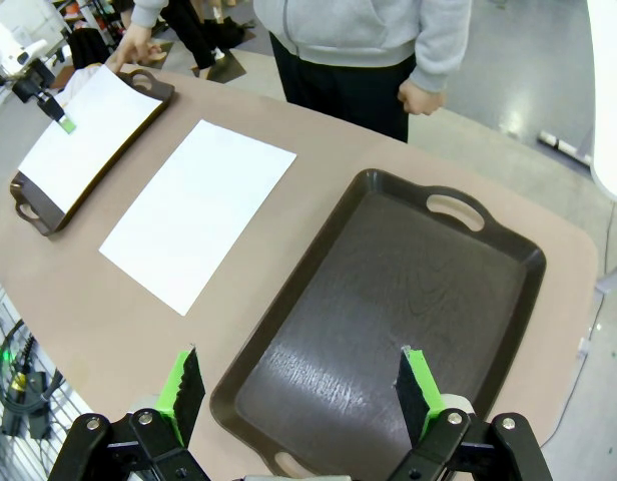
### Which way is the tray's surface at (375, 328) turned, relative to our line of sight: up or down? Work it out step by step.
Normal (right, down, forward): [-0.13, -0.43, -0.89]
Result: Up.

